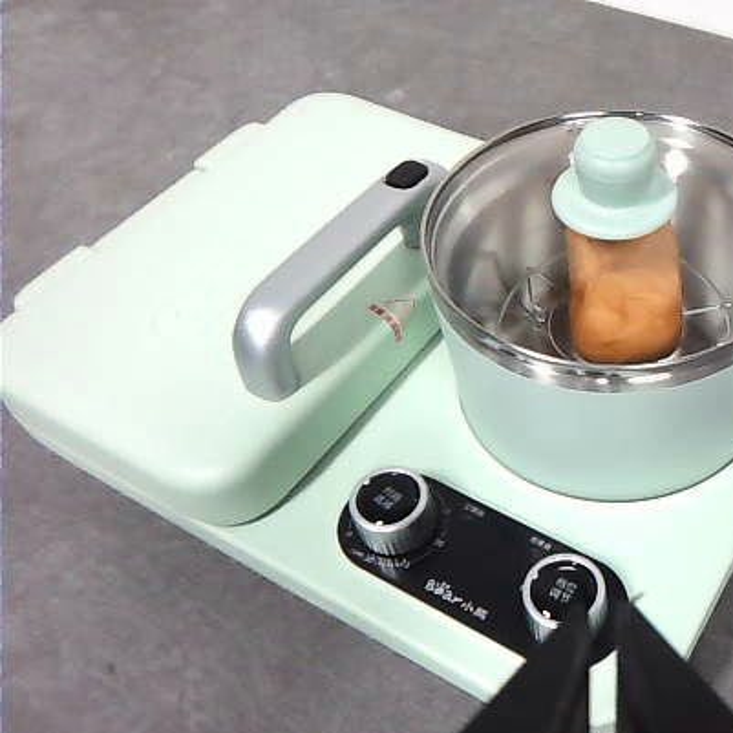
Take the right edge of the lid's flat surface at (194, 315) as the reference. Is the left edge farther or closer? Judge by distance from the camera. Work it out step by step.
Normal (right, down, forward): [-0.23, -0.64, -0.73]
Result: farther
